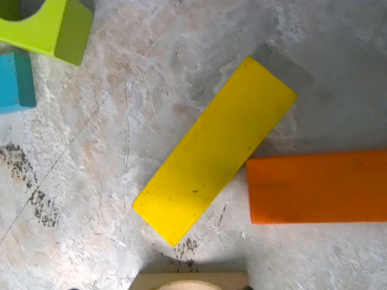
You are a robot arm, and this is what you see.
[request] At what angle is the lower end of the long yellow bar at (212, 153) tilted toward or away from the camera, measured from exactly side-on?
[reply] away by 5 degrees
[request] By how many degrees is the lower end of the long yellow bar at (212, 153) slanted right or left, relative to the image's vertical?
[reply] left by 38 degrees
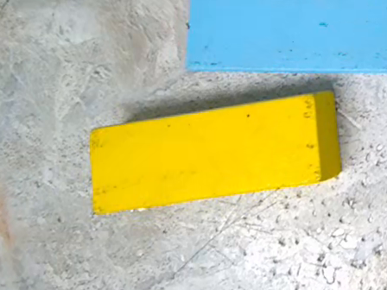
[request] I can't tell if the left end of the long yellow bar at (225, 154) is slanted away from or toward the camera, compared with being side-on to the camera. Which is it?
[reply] away
